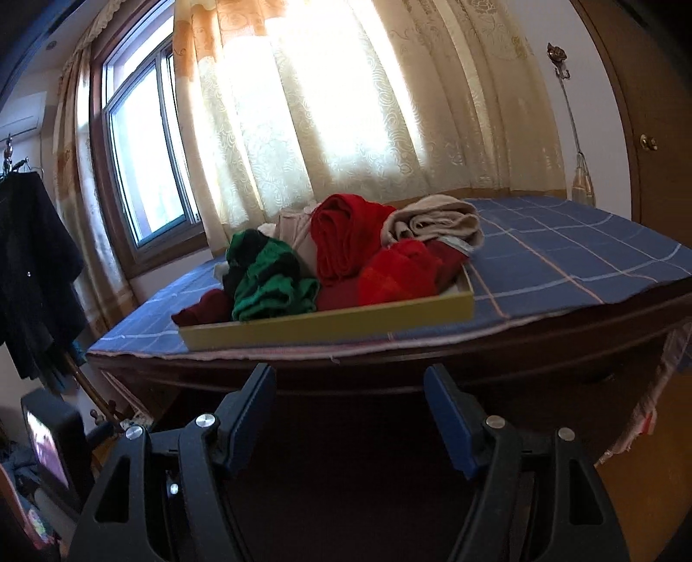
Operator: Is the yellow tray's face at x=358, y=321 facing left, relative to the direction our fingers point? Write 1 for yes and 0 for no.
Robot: 1
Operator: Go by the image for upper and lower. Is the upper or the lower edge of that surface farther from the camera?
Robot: the lower edge
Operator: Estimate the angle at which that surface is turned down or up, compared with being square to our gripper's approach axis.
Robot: 13° down
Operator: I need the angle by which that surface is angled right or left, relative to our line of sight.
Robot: 10° left
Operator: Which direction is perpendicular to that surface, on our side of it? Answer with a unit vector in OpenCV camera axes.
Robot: [-0.18, 0.40, -0.90]
